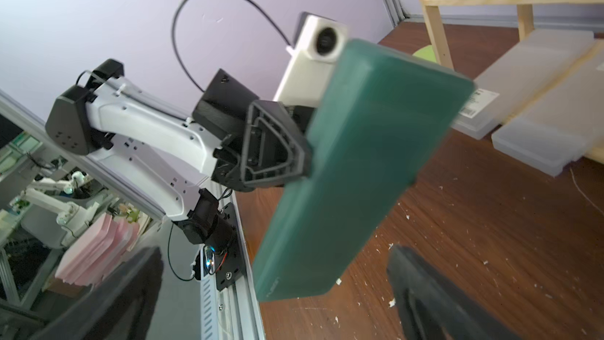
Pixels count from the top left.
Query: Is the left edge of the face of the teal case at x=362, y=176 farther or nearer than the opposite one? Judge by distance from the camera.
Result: Nearer
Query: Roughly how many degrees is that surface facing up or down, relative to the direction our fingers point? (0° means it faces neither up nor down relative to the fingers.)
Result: 5° down
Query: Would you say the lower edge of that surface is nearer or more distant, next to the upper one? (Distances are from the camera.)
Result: More distant
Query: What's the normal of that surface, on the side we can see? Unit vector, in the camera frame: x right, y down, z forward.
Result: (0.23, 0.66, -0.71)
